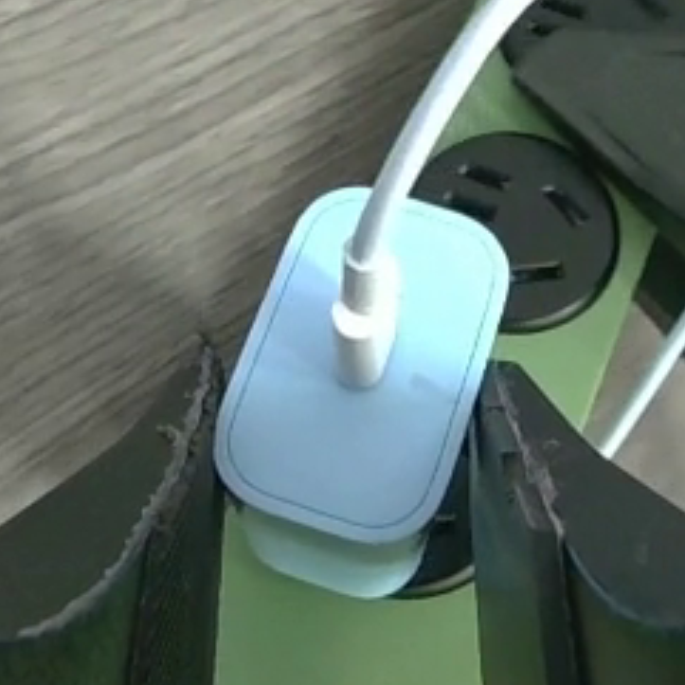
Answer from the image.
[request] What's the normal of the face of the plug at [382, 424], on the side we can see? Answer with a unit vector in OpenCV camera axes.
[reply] [-0.01, -0.34, -0.94]
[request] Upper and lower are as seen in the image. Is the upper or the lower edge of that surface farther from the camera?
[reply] upper
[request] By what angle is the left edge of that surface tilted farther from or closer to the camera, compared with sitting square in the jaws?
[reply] 1 deg closer
